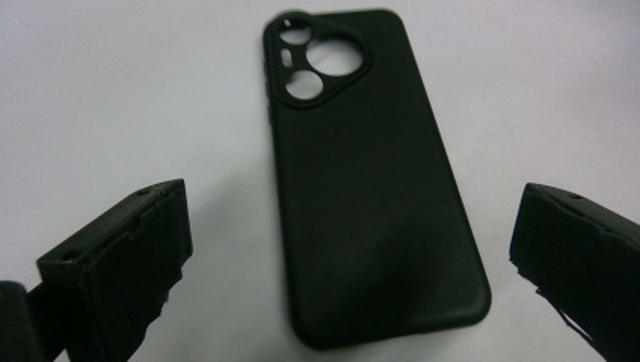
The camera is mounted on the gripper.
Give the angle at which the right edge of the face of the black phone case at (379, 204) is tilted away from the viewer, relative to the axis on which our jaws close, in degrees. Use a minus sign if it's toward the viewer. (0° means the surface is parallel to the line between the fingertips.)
1
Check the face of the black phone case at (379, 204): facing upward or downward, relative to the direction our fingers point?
Upward
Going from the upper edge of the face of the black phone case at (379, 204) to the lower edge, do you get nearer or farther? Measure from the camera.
Nearer
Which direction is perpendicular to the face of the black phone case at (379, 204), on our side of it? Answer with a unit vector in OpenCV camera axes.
x=0.02, y=-0.38, z=-0.93
